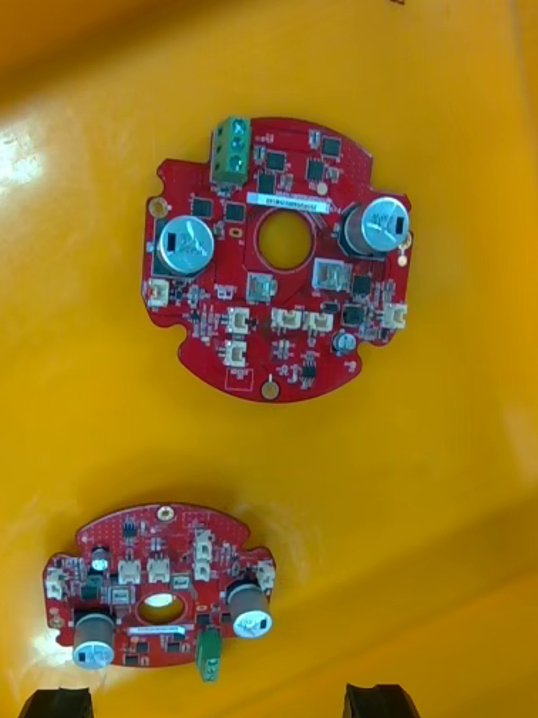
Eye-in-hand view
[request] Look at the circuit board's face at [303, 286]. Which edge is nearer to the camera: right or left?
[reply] left
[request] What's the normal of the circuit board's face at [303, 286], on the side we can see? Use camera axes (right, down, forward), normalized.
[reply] x=0.27, y=0.07, z=-0.96
